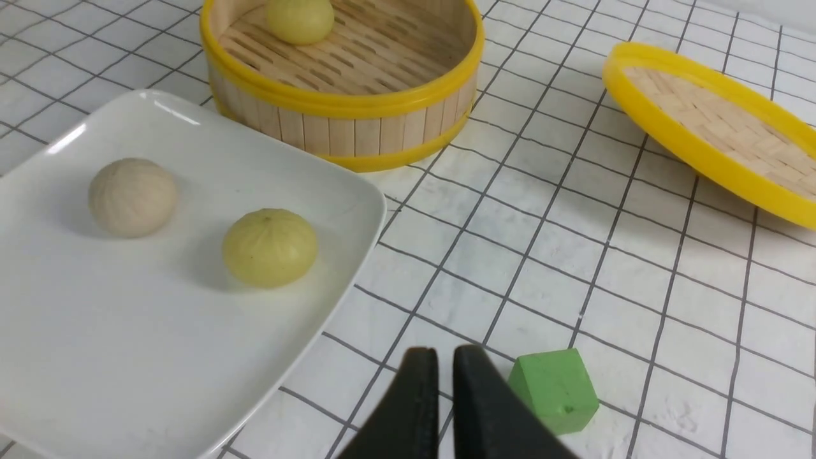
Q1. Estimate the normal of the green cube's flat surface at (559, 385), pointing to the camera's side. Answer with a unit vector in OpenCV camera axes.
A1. x=0.03, y=-0.63, z=-0.77

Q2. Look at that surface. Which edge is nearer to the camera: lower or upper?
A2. lower

